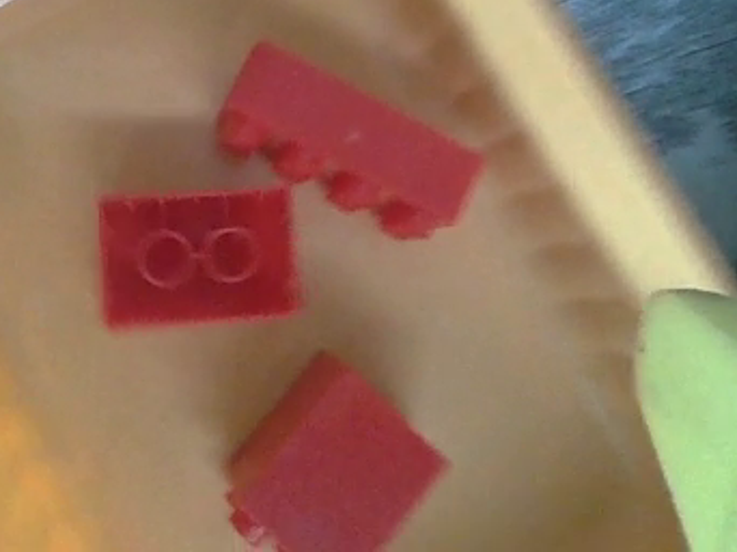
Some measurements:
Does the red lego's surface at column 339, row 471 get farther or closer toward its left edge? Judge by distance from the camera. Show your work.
Normal (right, down, forward): [0.24, 0.01, -0.97]
Result: Closer

